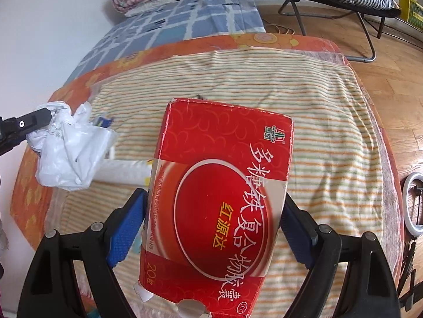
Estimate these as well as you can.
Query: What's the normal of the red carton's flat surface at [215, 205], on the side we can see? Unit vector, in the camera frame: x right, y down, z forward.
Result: (-0.09, -0.09, -0.99)
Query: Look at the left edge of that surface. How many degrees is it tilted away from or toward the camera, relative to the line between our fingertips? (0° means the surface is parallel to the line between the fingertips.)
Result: Away from the camera by 6°
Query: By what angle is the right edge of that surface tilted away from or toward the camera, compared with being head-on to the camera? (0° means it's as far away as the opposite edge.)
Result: Toward the camera by 4°
